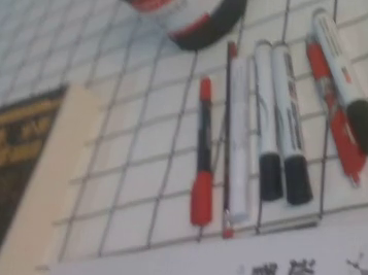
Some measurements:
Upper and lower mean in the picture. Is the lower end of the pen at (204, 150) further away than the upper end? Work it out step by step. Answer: Ends: lower (202, 226); upper (206, 77)
Axis, upper to lower (right, down, forward): x=-0.03, y=0.78, z=-0.63
Result: no
